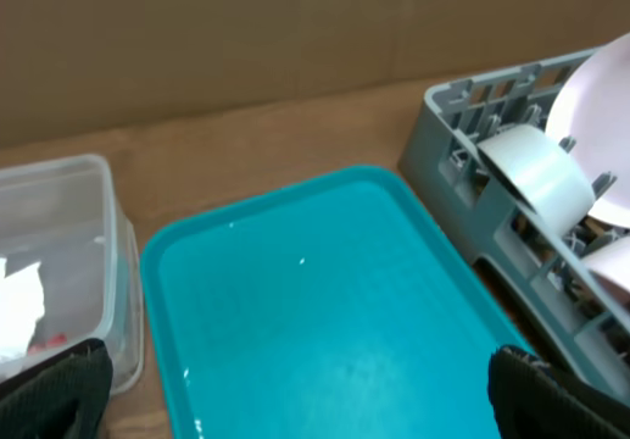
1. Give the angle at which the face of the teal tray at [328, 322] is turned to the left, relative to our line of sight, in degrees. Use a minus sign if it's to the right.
-4
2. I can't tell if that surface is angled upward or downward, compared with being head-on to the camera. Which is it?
Upward.
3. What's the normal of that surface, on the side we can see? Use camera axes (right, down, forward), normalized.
x=0.03, y=-0.59, z=-0.81
